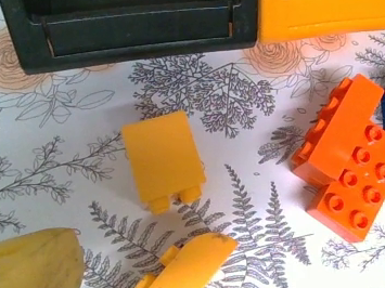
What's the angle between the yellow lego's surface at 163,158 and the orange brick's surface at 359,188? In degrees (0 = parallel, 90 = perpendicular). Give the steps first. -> Normal (right, down, forward): (0.05, -0.23, -0.97)
Other normal: (0.07, -0.22, -0.97)
Result: 1°.
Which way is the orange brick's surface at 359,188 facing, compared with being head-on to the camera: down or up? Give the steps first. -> Normal (right, down, forward): (0.07, -0.22, -0.97)
Result: Up.
